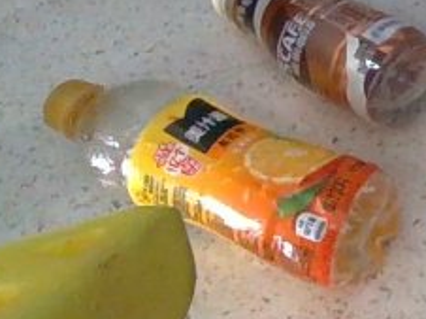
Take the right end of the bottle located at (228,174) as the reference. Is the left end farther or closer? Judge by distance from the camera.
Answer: Farther
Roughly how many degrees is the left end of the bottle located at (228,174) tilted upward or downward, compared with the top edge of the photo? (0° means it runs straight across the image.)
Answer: 26° up
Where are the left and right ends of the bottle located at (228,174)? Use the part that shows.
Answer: (52,90) and (388,251)
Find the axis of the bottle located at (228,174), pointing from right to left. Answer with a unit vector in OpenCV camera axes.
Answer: (-0.74, -0.39, 0.54)
